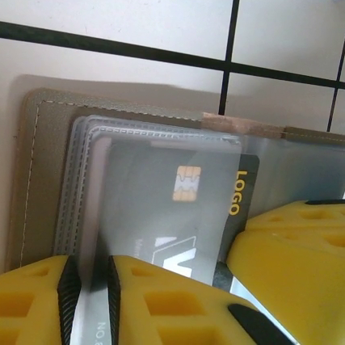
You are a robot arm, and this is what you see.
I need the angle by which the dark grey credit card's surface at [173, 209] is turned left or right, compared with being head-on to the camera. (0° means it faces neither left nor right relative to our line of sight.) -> Right by 44 degrees
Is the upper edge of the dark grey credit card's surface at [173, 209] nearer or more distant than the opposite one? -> Nearer
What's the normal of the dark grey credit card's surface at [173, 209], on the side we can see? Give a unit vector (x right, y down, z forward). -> (0.66, 0.22, -0.72)
